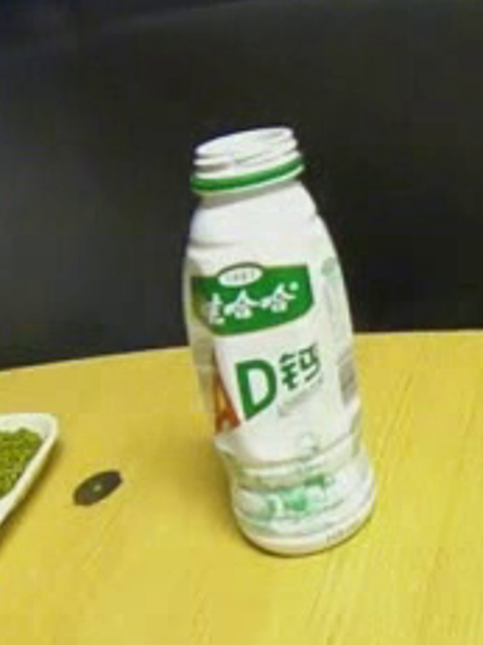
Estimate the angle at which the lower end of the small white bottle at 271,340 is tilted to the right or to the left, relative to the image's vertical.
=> Right by 10 degrees.
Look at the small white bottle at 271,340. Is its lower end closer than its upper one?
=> No.
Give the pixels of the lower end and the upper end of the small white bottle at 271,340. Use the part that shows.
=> 317,549 and 247,130
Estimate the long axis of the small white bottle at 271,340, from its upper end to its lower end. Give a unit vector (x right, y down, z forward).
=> (0.19, 0.94, 0.30)
